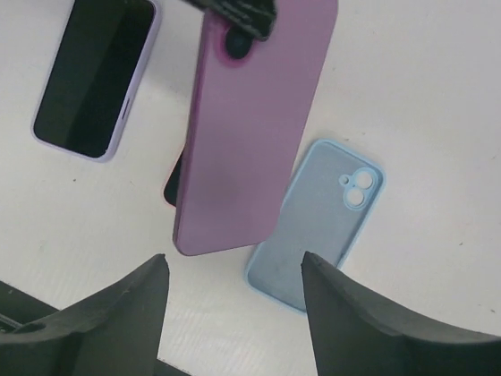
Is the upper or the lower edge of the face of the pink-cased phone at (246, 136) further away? The lower edge.
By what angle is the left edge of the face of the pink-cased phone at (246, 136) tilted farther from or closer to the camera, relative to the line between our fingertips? Closer to the camera by 33 degrees.
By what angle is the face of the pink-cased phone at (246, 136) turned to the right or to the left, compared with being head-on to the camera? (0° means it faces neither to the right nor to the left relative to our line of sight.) To the right by 36 degrees.
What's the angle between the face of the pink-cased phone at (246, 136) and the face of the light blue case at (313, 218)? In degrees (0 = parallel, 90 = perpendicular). 46 degrees.
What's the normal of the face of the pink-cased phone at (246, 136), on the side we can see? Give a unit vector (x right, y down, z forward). x=0.56, y=0.45, z=-0.69
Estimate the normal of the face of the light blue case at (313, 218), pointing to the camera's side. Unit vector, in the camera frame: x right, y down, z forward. x=0.06, y=-0.06, z=-1.00
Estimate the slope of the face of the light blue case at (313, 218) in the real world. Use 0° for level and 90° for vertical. 0 degrees.
